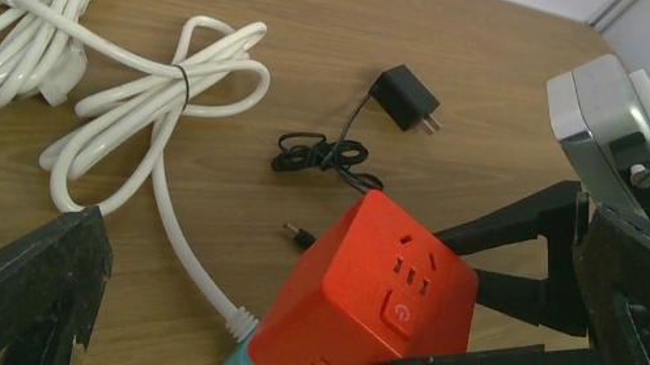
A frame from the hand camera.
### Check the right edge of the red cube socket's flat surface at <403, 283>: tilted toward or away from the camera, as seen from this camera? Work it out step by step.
Normal (right, down, forward): [0.51, -0.53, -0.68]
Result: Away from the camera.

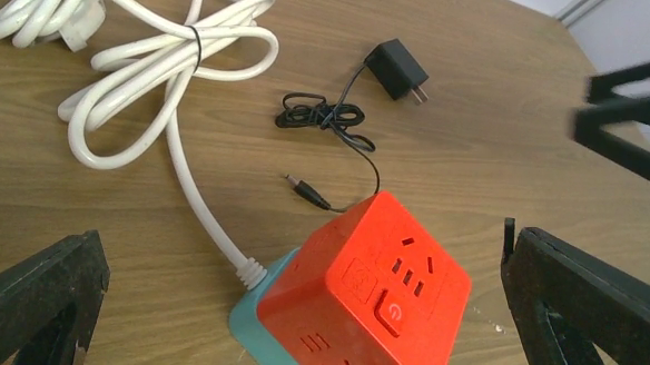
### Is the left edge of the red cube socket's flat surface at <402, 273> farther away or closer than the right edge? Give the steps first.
Normal (right, down, forward): [0.51, -0.43, -0.75]
Result: Closer.

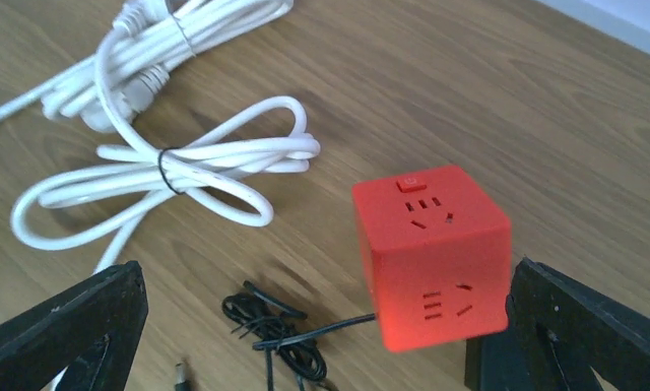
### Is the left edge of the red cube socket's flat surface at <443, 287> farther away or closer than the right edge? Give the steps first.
Normal (right, down, forward): [0.09, 0.47, -0.88]
Result: Closer.

